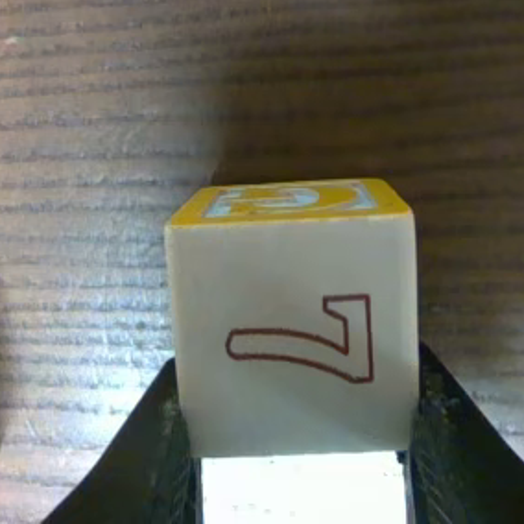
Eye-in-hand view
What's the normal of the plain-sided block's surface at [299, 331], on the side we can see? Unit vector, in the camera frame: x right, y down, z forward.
[-0.06, 0.23, -0.97]
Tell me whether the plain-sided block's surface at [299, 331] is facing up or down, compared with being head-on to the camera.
Down.
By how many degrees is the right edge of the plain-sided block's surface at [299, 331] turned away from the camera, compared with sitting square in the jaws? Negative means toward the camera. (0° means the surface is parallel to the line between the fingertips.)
-1
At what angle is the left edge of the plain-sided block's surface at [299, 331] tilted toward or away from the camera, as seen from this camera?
0°.
